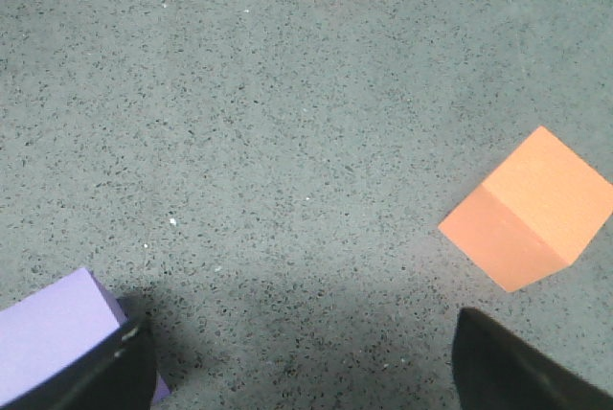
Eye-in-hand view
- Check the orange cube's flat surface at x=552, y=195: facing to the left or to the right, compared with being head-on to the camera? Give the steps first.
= Normal (right, down, forward): (0.14, -0.41, -0.90)
Result: to the right
